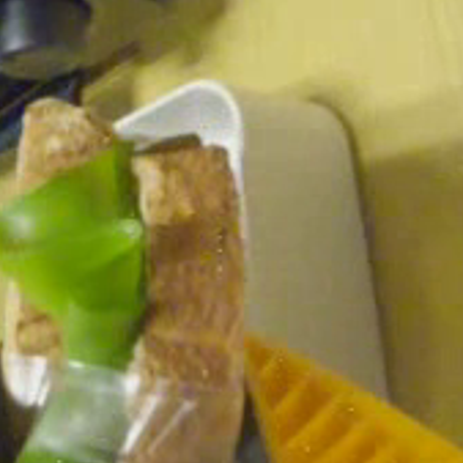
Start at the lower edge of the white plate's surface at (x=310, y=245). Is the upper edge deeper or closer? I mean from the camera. deeper
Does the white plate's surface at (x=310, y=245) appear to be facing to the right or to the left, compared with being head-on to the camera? right
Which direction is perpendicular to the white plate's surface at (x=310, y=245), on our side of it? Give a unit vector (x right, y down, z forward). [0.67, -0.20, -0.71]
